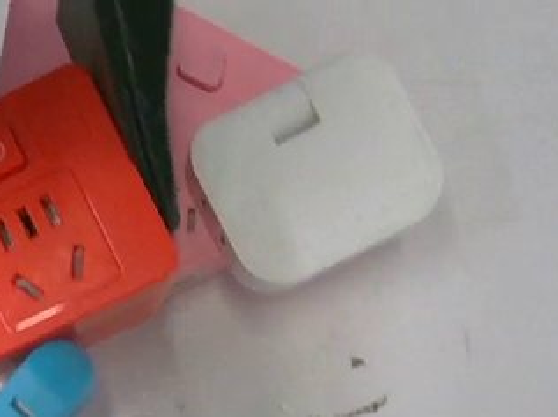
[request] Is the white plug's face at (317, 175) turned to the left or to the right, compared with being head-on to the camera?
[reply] right
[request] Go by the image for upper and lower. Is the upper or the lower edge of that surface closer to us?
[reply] lower
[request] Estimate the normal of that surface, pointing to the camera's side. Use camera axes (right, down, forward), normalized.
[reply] [0.23, -0.40, -0.88]
